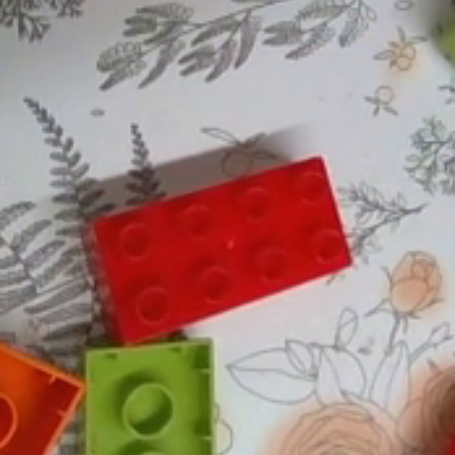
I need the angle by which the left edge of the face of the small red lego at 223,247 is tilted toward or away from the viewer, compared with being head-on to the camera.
17 degrees toward the viewer
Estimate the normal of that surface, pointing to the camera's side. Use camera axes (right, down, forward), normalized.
[0.30, -0.05, -0.95]
